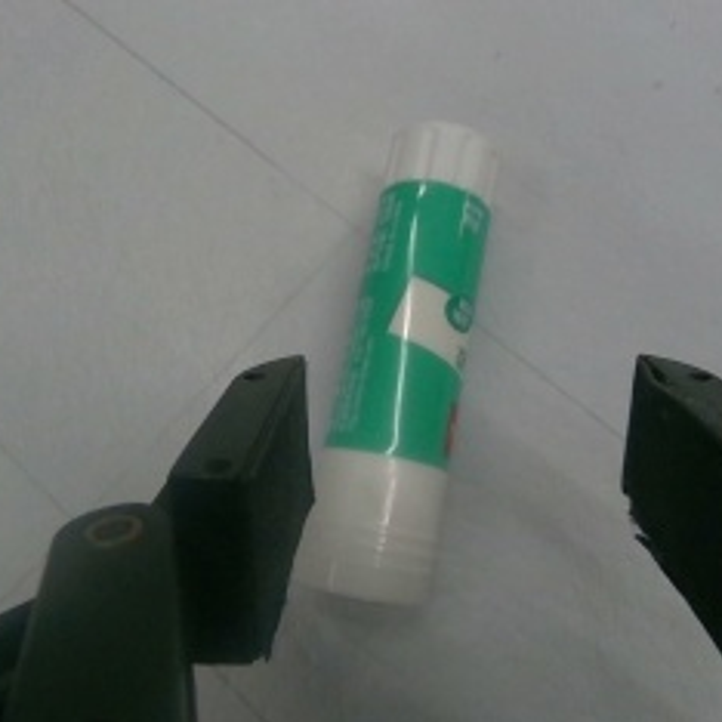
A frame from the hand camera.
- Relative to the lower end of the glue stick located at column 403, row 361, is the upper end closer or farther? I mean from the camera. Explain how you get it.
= Ends: upper column 450, row 123; lower column 357, row 597
Axis, lower to upper (right, down, forward): (0.20, -0.95, 0.24)
Result: farther
